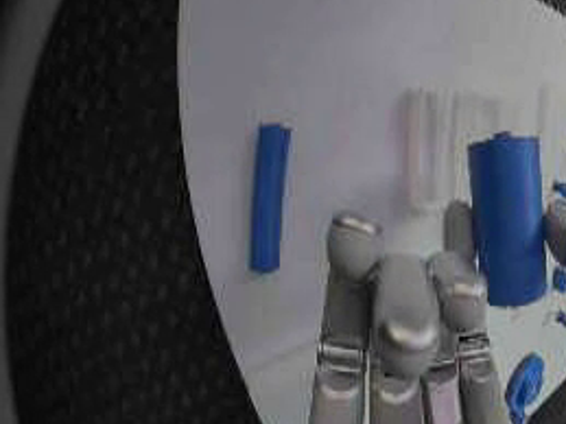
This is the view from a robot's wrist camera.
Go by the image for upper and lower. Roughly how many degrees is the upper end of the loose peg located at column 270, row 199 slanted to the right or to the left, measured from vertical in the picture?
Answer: To the right by 5°.
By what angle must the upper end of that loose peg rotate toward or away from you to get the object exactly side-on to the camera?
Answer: Turn it away from me by 11°.
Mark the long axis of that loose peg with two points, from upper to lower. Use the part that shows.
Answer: column 279, row 123 and column 266, row 274
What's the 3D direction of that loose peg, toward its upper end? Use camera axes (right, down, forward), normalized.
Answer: x=0.09, y=-0.97, z=-0.21
